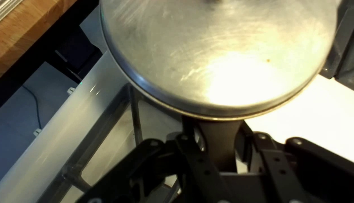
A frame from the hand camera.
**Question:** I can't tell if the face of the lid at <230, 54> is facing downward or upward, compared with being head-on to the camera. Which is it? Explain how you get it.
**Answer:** Normal (right, down, forward): x=0.05, y=-0.12, z=-0.99
Result: Up.

